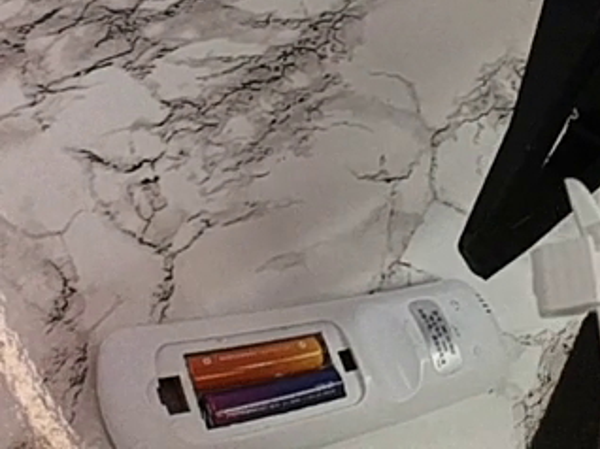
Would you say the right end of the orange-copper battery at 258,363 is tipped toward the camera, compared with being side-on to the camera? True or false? False
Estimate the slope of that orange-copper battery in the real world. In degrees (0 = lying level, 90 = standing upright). 0°
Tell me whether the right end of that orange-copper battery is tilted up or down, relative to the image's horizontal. Up
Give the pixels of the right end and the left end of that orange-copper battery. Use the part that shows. 325,349 and 189,374
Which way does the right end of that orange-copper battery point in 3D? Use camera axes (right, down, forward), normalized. x=0.89, y=-0.09, z=0.45
